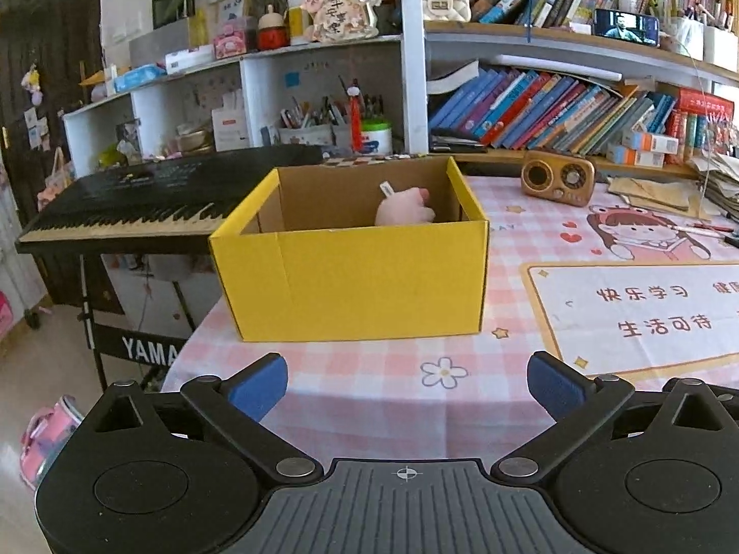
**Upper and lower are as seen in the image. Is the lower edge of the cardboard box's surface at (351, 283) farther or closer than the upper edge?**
Farther

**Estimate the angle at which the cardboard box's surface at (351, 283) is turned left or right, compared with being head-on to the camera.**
6° left

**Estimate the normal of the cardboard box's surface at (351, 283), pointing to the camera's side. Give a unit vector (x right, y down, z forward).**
[-0.05, 0.54, -0.84]

